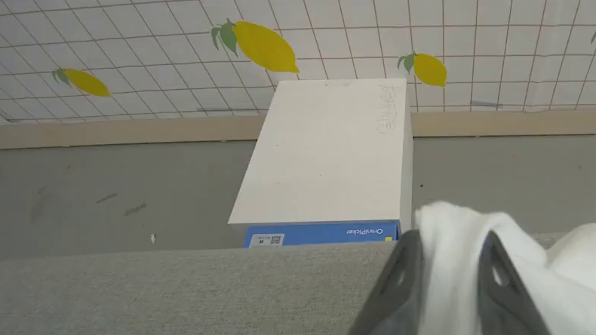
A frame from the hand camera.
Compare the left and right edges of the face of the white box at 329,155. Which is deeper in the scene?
left
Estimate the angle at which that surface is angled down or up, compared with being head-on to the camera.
up by 45°
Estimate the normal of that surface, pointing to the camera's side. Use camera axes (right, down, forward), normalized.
x=-0.30, y=-0.66, z=-0.69
